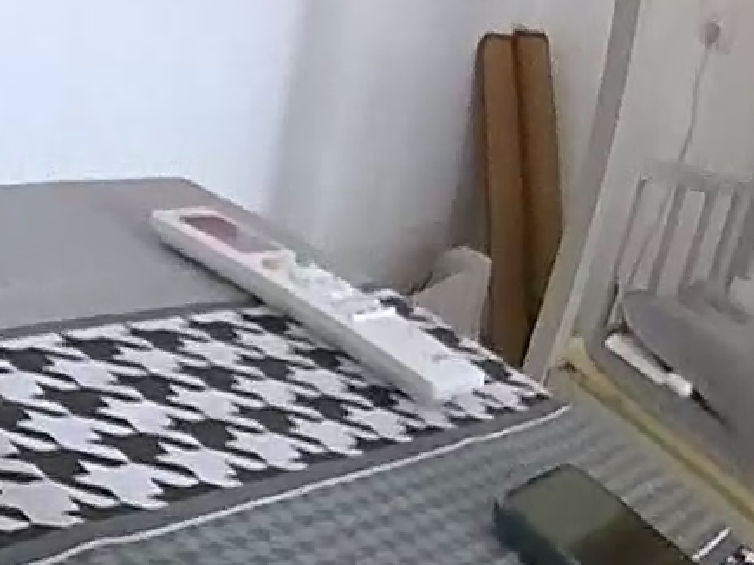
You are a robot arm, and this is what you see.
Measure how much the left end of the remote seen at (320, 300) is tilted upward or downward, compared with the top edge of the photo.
Up by 32 deg.
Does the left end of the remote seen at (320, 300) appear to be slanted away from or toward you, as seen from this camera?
Away.
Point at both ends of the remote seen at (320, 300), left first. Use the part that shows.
(158, 206) and (476, 404)
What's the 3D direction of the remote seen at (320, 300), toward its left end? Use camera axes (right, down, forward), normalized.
[-0.76, -0.41, 0.50]
